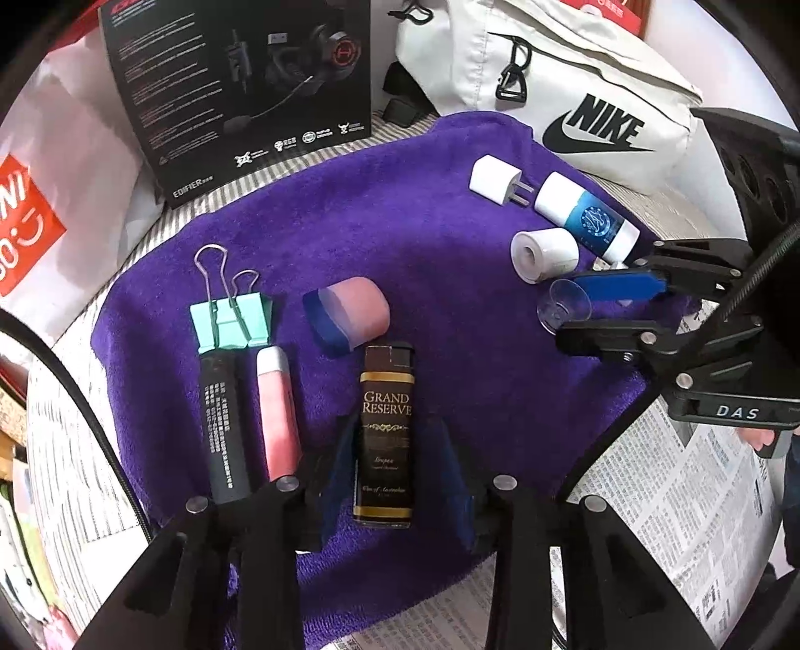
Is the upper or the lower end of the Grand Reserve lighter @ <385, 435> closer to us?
Lower
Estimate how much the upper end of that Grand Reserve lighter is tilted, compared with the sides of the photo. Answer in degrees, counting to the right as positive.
2
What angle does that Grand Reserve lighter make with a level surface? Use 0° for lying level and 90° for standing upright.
0°
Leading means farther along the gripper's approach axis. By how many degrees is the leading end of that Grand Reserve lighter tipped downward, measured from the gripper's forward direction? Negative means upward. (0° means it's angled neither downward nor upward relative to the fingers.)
-49
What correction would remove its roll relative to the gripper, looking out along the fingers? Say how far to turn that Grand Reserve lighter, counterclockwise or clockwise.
Turn it CCW by 2°
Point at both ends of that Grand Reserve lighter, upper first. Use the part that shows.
<389, 342> and <382, 527>
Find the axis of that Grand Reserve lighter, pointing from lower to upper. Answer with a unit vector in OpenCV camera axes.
x=0.03, y=-0.87, z=0.50
